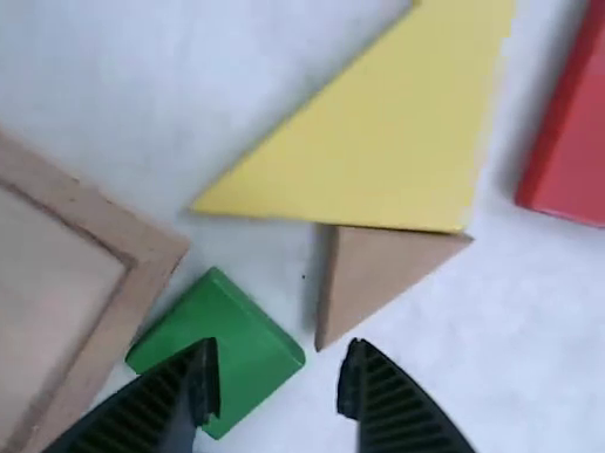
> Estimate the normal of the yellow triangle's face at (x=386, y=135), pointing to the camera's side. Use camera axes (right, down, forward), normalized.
(0.08, 0.17, -0.98)
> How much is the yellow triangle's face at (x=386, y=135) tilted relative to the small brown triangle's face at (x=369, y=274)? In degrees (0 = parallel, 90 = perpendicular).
4 degrees
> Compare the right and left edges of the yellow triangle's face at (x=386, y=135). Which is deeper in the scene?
The right edge
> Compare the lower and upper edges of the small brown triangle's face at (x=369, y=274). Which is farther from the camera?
The lower edge
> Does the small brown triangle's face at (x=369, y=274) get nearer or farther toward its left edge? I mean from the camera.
Nearer
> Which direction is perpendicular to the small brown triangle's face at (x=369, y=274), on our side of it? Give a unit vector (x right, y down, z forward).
(0.10, 0.23, -0.97)
